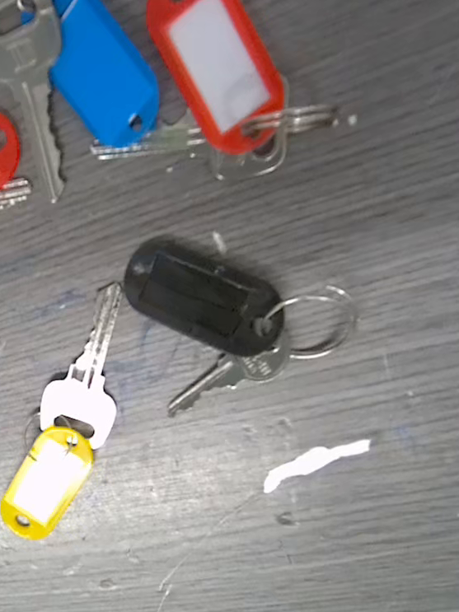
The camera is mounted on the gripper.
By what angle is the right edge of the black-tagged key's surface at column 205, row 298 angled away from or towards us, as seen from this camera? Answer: Towards us by 3°
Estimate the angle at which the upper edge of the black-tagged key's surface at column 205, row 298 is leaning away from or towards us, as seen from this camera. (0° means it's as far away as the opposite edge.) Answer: Away from us by 2°
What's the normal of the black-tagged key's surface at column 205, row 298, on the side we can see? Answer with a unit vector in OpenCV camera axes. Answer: (-0.02, -0.02, -1.00)
